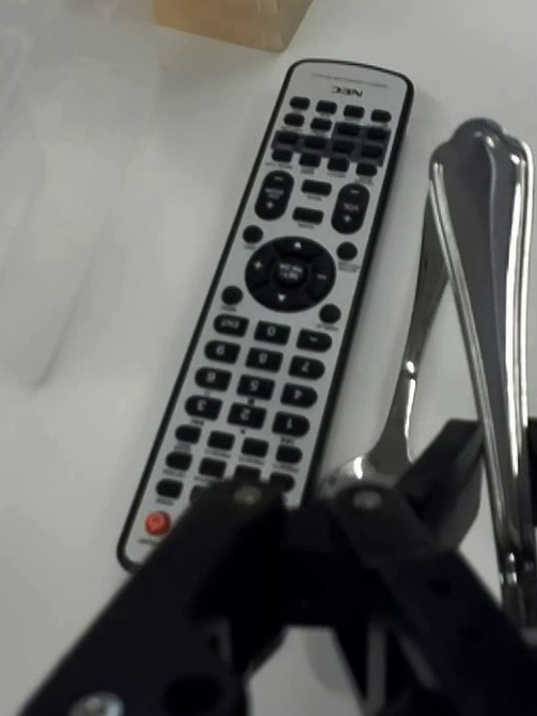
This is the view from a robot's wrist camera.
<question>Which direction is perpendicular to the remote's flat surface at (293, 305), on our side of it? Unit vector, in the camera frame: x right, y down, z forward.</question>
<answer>(-0.09, -0.45, -0.89)</answer>
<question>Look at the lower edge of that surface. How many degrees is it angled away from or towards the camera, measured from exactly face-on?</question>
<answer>Towards the camera by 31 deg.</answer>
